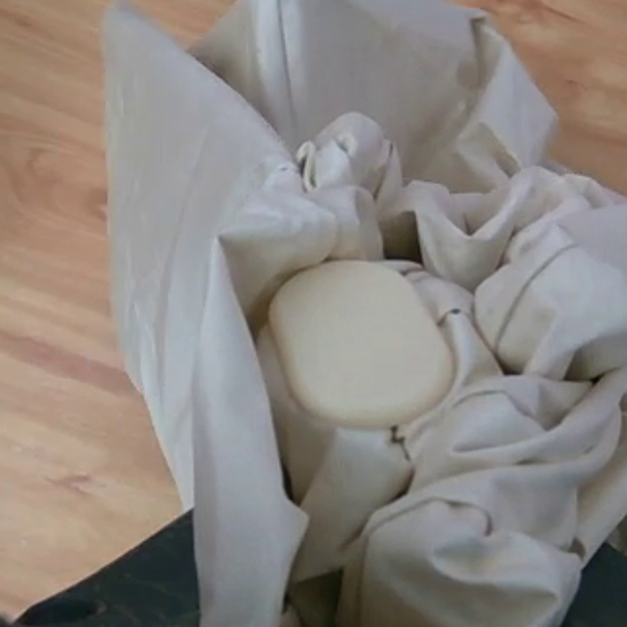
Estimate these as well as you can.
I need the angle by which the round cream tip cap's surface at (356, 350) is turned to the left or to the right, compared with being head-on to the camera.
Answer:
To the left by 6°
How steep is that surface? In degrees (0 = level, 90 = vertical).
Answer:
28°
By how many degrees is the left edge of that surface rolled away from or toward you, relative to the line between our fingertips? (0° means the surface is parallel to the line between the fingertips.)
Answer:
Away from me by 3°
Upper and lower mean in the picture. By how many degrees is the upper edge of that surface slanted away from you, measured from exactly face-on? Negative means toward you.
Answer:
27
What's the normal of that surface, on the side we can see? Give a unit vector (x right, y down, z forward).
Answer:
[-0.14, -0.49, -0.86]
